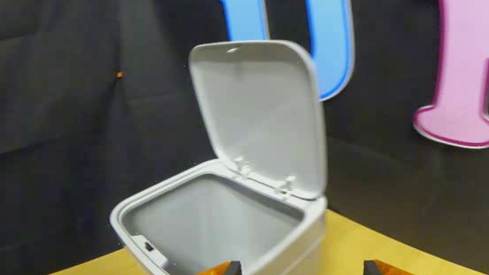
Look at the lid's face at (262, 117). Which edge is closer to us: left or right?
The right edge
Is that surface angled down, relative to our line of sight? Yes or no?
Yes
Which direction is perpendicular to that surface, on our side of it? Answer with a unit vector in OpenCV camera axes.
x=-0.72, y=0.40, z=-0.57
